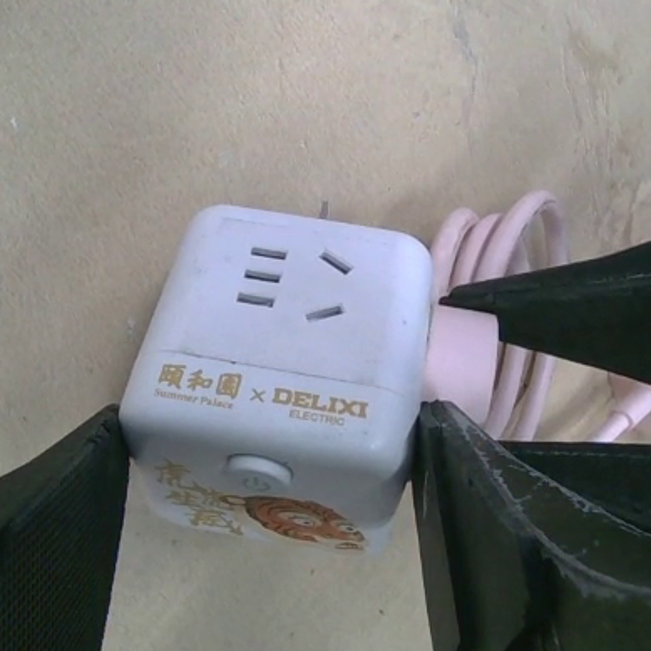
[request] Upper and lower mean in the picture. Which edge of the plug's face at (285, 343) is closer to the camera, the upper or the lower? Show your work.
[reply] Normal (right, down, forward): x=0.04, y=-0.56, z=-0.82
Result: the lower edge
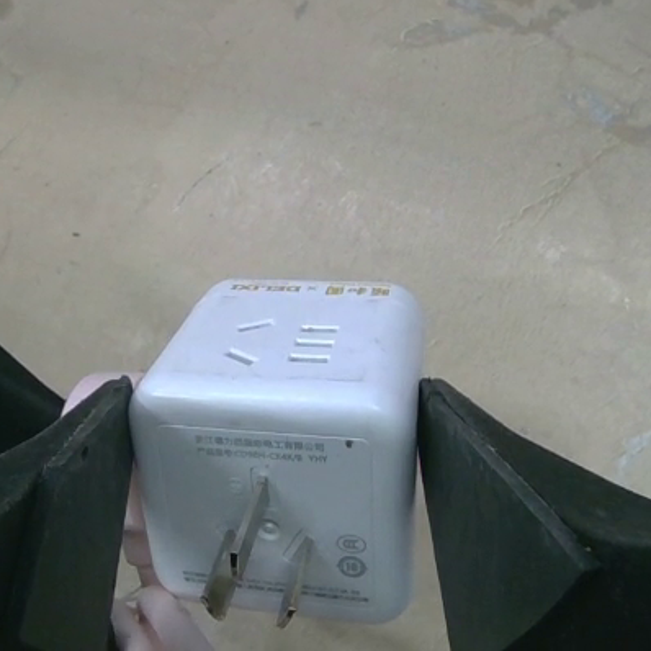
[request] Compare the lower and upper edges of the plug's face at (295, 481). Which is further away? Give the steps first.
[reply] Normal (right, down, forward): x=-0.12, y=0.39, z=-0.91
Result: the lower edge
